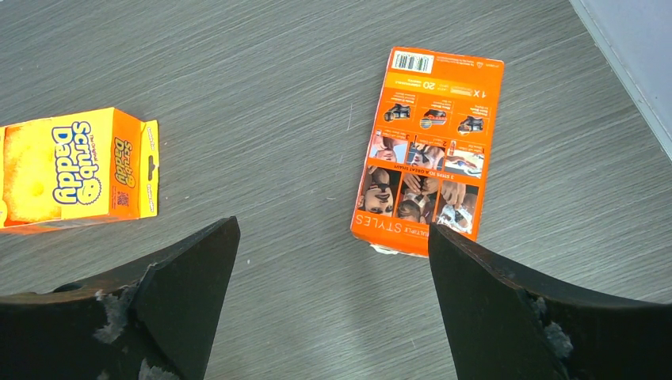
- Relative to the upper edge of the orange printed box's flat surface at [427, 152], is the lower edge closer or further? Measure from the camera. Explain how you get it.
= Normal (right, down, forward): [-0.13, -0.19, -0.97]
Result: Closer.
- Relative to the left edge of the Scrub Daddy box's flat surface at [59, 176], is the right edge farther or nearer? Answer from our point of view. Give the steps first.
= Normal (right, down, forward): [-0.14, -0.19, -0.97]
Result: Nearer.
